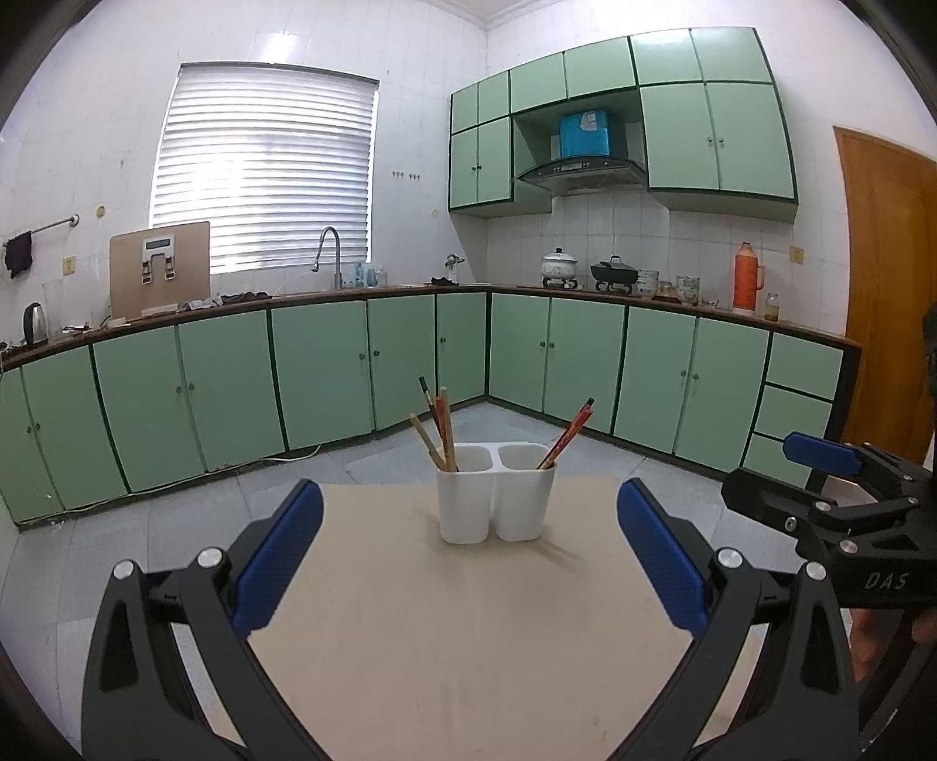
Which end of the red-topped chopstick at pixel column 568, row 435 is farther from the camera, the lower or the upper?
lower
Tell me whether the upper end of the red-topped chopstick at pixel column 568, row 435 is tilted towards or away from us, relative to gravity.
towards
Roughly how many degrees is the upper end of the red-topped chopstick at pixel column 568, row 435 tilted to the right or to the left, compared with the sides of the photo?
38 degrees right
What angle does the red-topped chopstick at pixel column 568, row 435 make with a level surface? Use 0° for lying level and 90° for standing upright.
61 degrees
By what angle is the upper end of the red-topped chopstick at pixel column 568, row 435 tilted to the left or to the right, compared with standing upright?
27 degrees right
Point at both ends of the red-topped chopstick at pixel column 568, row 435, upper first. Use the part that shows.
column 595, row 400 and column 540, row 470
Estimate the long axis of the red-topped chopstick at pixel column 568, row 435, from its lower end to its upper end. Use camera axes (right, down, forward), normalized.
[0.37, -0.75, -0.55]
